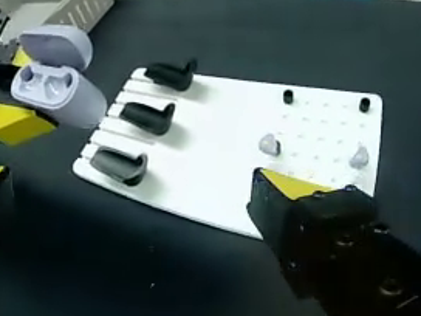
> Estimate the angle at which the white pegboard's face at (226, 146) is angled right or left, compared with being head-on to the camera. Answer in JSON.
{"direction": "left", "degrees": 11}
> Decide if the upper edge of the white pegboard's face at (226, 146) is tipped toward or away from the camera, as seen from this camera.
Away.
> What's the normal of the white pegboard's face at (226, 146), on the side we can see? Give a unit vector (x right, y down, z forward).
(-0.20, -0.47, -0.86)
